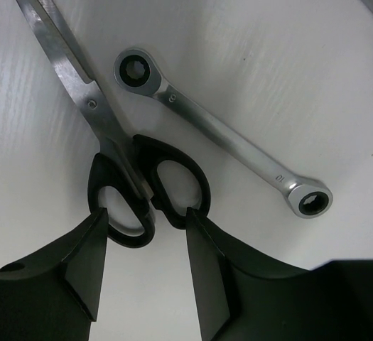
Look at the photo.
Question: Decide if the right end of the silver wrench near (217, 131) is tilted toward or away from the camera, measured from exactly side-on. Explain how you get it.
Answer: Ends: right (325, 212); left (117, 58)
Axis, left to right (right, down, forward): [0.78, 0.52, 0.36]
Result: away

